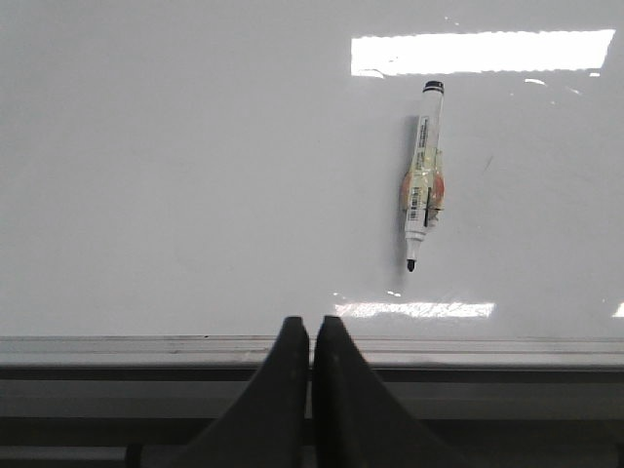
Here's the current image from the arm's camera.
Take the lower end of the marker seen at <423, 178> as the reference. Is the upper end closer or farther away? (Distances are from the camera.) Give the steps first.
Ends: upper <434, 81>; lower <412, 271>
Axis, lower to upper (right, down, forward): [0.15, -0.98, 0.15]
Result: Farther away
